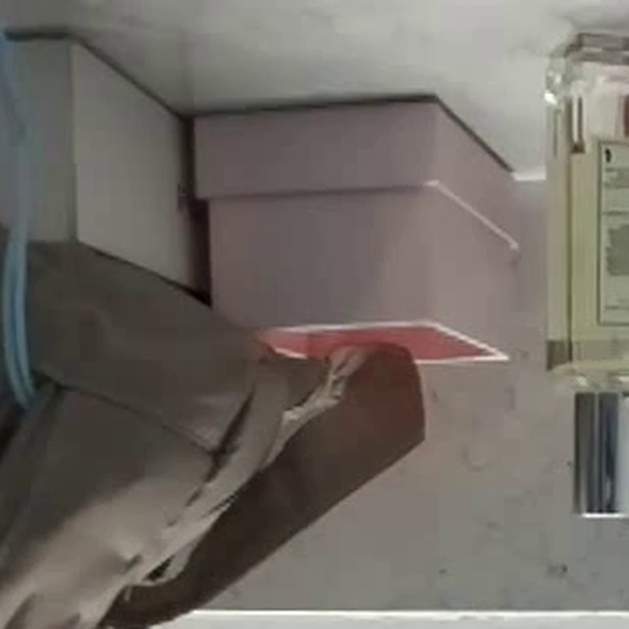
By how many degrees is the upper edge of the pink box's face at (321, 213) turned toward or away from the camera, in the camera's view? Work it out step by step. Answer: Normal (right, down, forward): (-0.26, -0.04, -0.96)
Result: Away by 6°.
